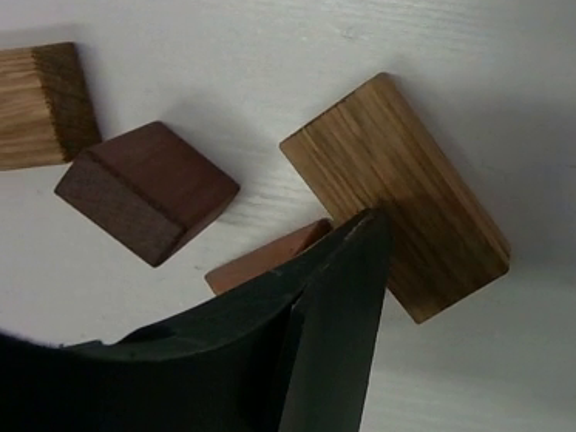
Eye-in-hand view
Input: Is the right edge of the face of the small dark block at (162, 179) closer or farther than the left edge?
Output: farther
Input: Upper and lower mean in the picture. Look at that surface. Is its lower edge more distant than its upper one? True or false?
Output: false
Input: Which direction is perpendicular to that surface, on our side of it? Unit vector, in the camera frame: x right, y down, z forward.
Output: [0.57, -0.63, -0.53]
